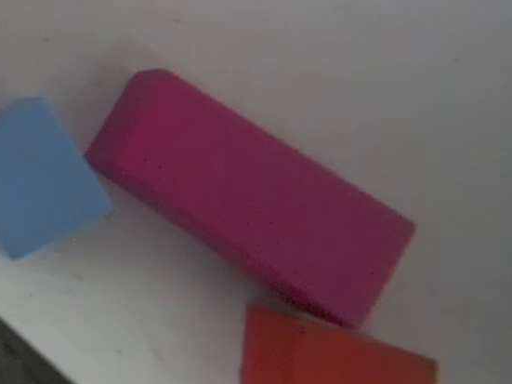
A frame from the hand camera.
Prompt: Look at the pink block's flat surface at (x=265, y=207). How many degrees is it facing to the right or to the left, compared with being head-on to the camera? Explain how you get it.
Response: Normal (right, down, forward): [0.54, 0.02, -0.84]
Result: 33° right

